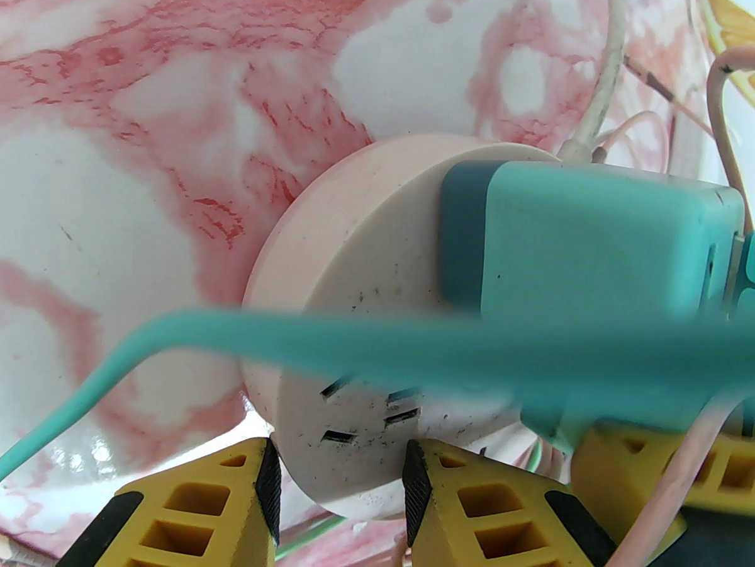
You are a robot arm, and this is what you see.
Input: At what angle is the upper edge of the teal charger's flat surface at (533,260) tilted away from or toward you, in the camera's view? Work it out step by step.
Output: Normal (right, down, forward): [-0.80, 0.24, -0.54]
Result: 15 degrees toward me.
